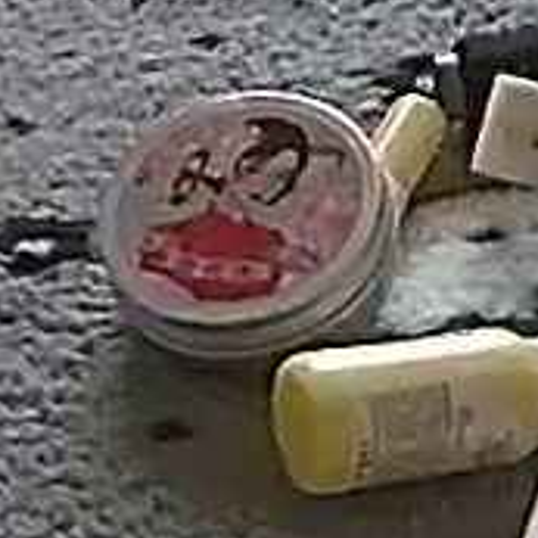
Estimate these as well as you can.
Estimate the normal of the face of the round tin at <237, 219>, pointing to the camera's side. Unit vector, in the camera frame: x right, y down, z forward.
[-0.24, -0.55, -0.80]
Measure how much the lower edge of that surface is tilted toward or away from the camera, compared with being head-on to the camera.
36° toward
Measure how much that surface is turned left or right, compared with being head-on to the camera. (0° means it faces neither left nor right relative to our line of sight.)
18° left
